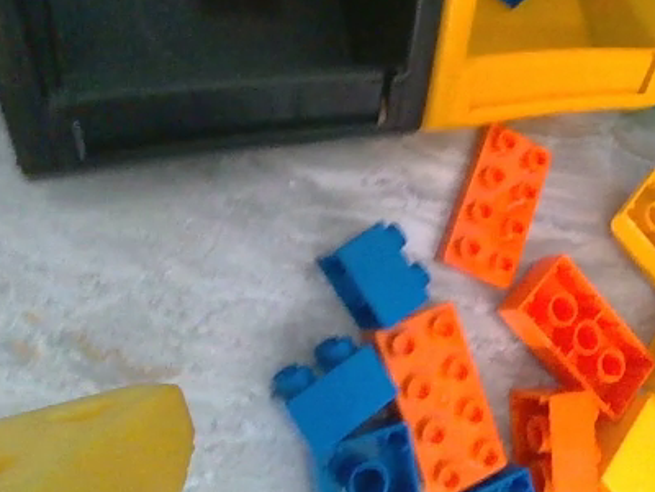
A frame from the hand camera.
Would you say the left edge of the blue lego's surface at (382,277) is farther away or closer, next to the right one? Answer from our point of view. closer
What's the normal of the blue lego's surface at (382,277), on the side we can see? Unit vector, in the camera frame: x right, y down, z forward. (0.21, -0.10, -0.97)
